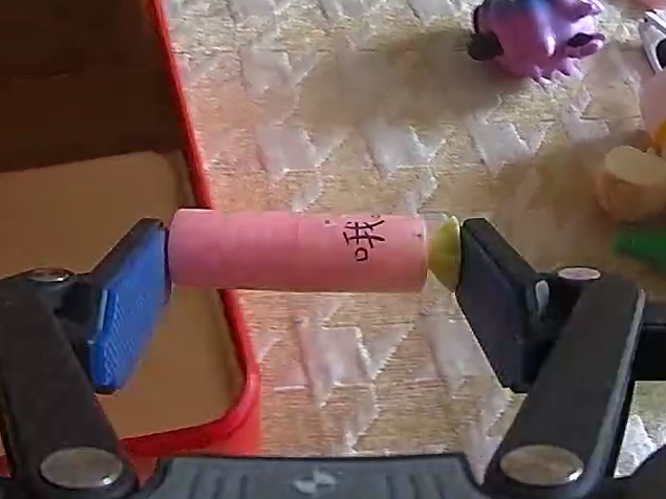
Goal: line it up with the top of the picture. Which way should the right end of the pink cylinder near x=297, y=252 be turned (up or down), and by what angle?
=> Turn it 3 degrees up.
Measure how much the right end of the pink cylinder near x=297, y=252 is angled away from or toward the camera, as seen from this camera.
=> 0 degrees.
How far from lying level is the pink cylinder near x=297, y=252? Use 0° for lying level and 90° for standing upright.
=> 1 degree.
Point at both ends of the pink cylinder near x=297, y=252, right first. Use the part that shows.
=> x=428, y=256 and x=167, y=244
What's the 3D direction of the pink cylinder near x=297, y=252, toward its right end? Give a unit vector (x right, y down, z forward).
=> [1.00, 0.04, 0.05]
